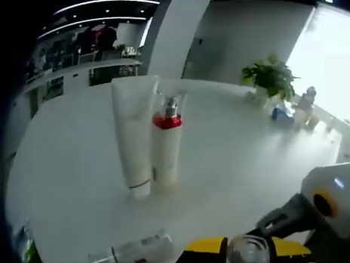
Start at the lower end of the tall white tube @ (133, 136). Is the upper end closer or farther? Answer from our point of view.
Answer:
closer
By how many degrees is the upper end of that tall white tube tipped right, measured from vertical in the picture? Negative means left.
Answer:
-3
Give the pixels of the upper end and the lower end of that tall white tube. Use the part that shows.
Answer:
(135, 76) and (142, 196)
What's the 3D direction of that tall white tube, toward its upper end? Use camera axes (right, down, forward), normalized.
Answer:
(0.07, -0.89, -0.45)
